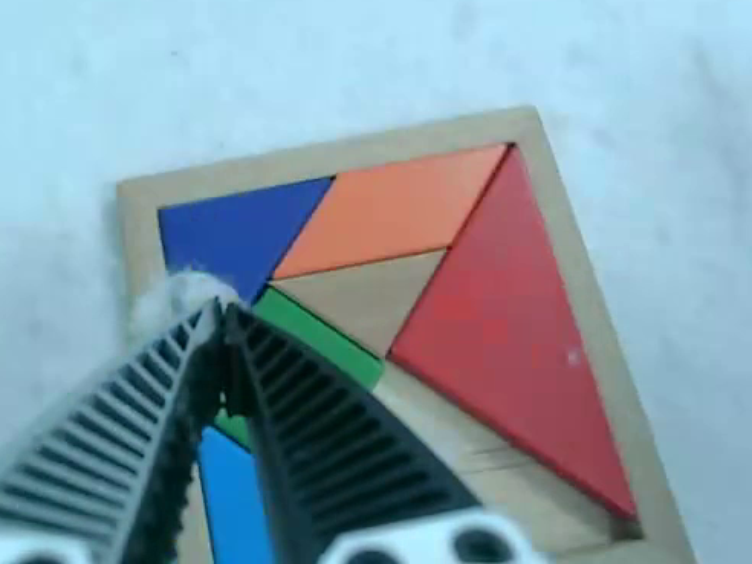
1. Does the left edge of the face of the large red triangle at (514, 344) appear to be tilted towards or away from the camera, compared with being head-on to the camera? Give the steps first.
Normal (right, down, forward): [0.23, -0.12, -0.97]
Result: towards
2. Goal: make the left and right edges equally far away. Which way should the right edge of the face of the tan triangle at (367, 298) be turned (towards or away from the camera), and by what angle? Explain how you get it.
Normal (right, down, forward): [0.24, -0.04, -0.97]
Result: turn it 13° towards the camera
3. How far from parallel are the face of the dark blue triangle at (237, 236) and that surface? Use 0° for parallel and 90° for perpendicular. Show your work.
Normal (right, down, forward): [0.18, -0.14, -0.97]
Other normal: [0.24, -0.04, -0.97]
Result: 7°
